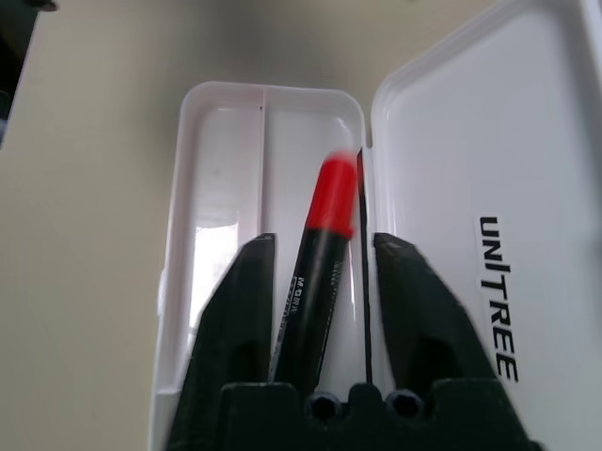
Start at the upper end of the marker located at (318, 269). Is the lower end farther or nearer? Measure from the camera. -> Nearer.
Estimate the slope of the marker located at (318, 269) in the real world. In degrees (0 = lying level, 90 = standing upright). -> 8 degrees.
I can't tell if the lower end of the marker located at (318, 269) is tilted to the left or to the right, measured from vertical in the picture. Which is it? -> To the left.
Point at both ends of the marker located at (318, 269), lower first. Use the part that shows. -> (290, 393) and (345, 152)
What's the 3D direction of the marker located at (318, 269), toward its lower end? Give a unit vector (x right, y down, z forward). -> x=-0.23, y=0.88, z=-0.42
